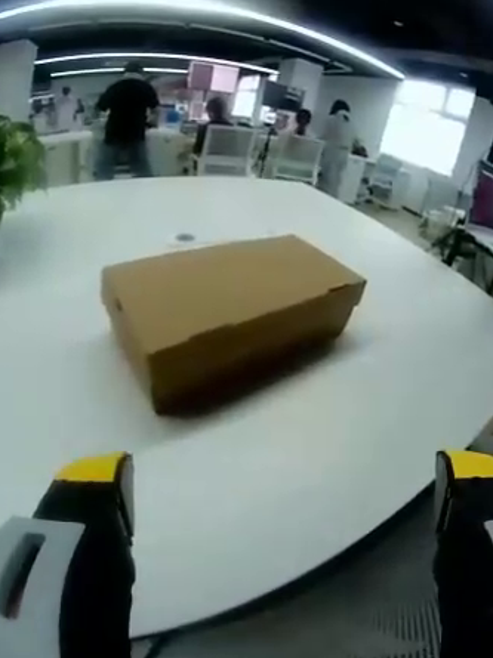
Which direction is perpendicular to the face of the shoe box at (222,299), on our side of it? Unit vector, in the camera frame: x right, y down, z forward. x=0.13, y=-0.77, z=-0.63
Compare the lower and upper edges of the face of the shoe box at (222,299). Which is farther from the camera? the upper edge
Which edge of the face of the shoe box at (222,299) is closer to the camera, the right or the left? the left edge
